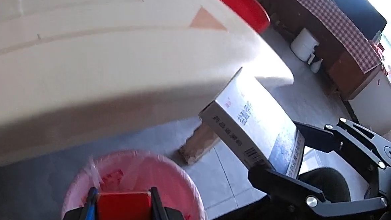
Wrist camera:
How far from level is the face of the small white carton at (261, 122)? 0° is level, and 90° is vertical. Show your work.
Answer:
Normal (right, down, forward): [0.47, -0.50, -0.73]
Up: [0.41, -0.57, -0.71]
Result: 5°
